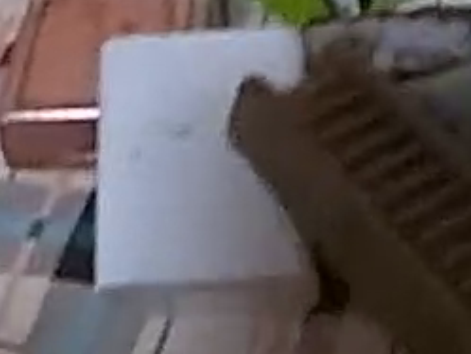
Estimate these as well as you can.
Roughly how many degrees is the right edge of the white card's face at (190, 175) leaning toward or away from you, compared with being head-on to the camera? Toward by 10 degrees.
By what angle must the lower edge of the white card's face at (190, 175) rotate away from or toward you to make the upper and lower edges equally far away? Turn it away from me by 21 degrees.
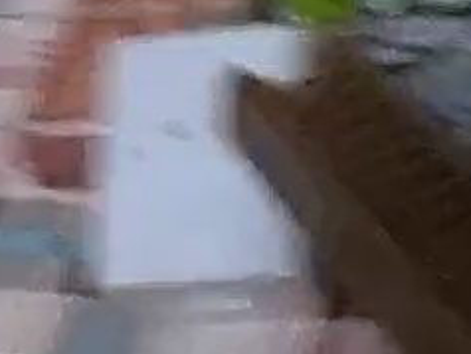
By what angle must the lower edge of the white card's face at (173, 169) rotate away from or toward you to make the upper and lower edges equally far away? Turn it away from me by 25 degrees.
